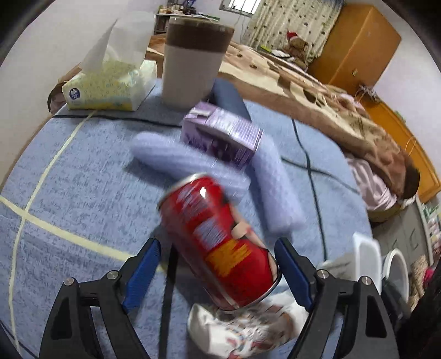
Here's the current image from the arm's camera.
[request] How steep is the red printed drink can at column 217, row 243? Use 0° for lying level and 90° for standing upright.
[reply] 4°
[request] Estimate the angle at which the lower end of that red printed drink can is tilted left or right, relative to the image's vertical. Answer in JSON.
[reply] {"direction": "right", "degrees": 32}
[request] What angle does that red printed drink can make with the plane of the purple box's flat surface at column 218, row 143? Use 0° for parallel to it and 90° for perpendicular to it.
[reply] 34°
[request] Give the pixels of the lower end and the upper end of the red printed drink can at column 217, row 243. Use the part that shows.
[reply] column 257, row 302 and column 179, row 181
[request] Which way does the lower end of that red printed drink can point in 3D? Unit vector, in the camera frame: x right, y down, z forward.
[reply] (0.53, 0.79, -0.30)
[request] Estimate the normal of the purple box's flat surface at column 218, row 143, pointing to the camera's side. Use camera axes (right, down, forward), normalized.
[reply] (-0.28, 0.62, -0.73)
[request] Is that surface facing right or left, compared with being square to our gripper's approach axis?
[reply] Left
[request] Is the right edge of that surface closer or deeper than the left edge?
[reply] Closer
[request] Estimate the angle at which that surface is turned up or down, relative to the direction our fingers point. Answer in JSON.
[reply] {"direction": "down", "degrees": 30}
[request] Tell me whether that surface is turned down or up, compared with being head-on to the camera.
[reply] Down
